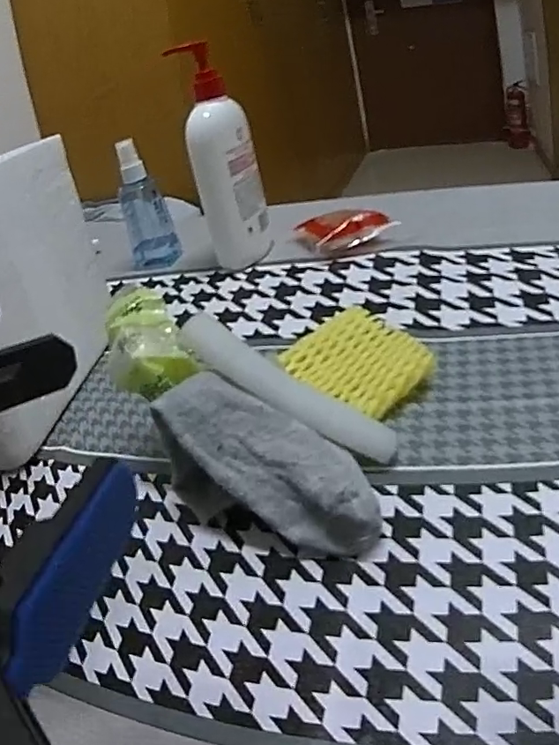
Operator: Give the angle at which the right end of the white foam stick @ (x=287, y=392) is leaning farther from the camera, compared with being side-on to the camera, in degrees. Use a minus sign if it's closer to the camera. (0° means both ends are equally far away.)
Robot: 2
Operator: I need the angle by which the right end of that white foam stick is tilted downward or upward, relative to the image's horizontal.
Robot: Down by 31°
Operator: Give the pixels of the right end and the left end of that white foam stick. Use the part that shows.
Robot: (x=394, y=454) and (x=182, y=327)
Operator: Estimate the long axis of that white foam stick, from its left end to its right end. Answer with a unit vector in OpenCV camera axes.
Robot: [0.86, 0.52, 0.01]
